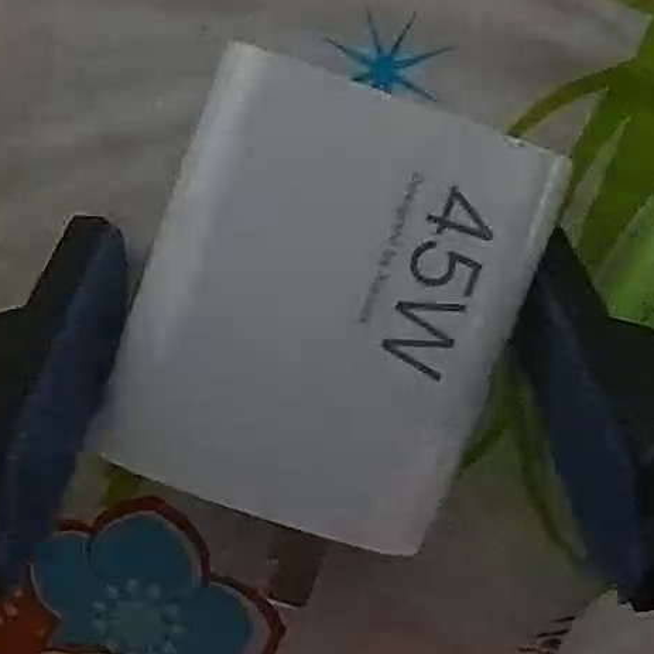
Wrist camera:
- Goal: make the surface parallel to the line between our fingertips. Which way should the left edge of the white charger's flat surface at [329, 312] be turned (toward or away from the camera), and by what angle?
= turn it toward the camera by 1 degree
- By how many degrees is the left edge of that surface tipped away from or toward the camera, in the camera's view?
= toward by 2 degrees
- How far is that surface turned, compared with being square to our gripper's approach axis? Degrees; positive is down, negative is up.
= -26
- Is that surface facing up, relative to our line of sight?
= no
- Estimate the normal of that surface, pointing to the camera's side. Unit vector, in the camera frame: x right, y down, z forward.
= (0.02, 0.17, -0.99)
